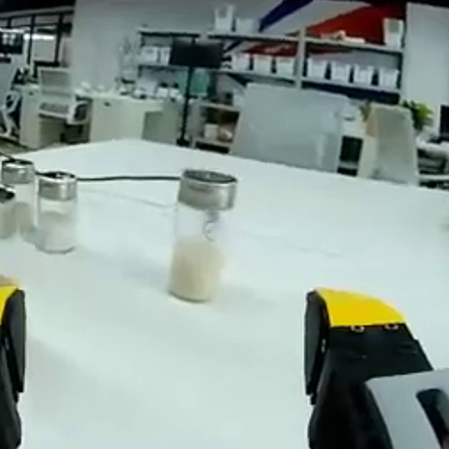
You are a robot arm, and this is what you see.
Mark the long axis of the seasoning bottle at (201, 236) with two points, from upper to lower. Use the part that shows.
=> (207, 171) and (193, 300)
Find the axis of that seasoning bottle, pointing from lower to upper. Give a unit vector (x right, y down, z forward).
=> x=0.10, y=-0.92, z=-0.38
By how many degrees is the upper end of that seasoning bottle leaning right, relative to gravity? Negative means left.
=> -2
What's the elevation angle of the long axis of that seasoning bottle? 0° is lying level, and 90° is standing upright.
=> 88°
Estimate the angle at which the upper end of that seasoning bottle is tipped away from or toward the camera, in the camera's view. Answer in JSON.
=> {"direction": "toward", "degrees": 25}
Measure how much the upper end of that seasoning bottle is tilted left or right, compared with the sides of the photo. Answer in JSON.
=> {"direction": "right", "degrees": 6}
